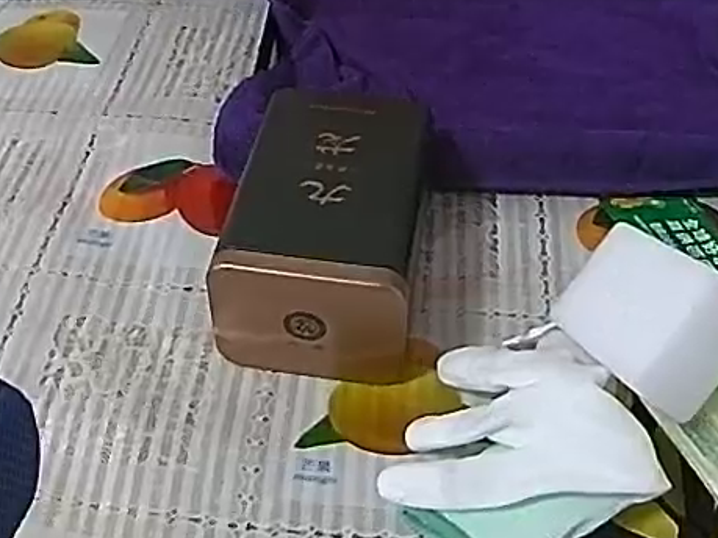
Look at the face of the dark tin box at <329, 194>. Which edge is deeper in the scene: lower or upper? upper
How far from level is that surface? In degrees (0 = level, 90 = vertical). 1°
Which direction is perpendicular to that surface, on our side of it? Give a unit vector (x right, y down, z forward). (0.00, -0.68, -0.73)
